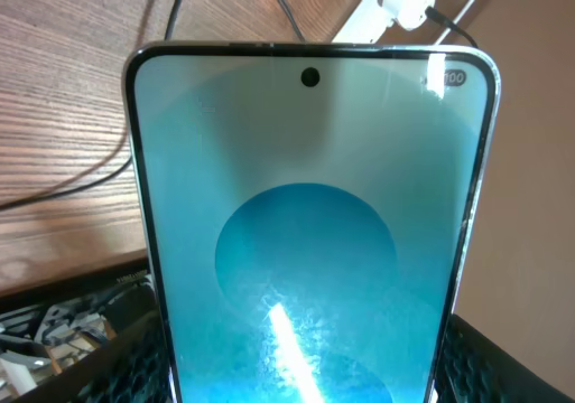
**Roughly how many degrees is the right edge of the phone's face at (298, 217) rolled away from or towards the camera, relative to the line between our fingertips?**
1° towards the camera

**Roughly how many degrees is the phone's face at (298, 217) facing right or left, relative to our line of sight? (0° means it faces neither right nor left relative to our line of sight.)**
2° left

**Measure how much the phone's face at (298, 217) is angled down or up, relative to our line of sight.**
24° down

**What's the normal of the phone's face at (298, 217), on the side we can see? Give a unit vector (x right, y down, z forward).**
x=-0.06, y=0.36, z=-0.93

